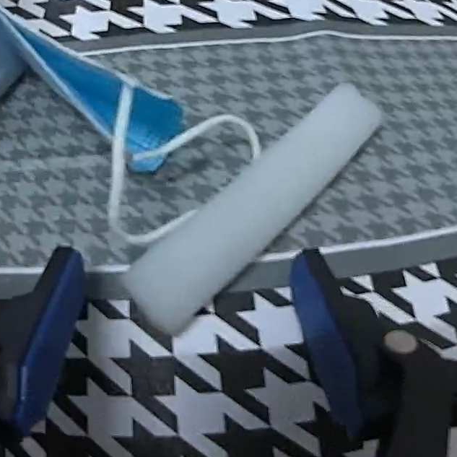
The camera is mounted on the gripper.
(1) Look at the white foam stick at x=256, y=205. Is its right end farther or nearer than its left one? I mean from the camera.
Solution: Farther
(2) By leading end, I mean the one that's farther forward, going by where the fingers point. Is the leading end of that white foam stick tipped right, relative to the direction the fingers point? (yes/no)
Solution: Yes
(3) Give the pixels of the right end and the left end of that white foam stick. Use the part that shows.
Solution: x=366, y=96 and x=140, y=310
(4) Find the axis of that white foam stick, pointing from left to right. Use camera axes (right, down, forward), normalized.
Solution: (0.69, -0.64, 0.34)
